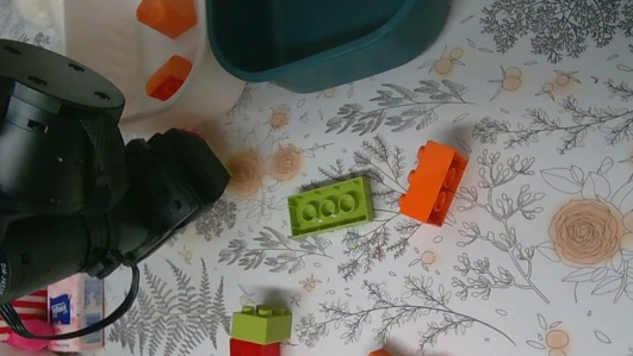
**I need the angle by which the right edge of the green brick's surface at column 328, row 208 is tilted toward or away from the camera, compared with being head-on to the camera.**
Toward by 29°.

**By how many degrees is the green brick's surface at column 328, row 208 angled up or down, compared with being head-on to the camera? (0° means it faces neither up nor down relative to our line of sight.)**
Up by 5°.

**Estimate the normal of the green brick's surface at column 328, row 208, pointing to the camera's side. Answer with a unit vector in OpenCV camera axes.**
(-0.51, -0.13, -0.85)

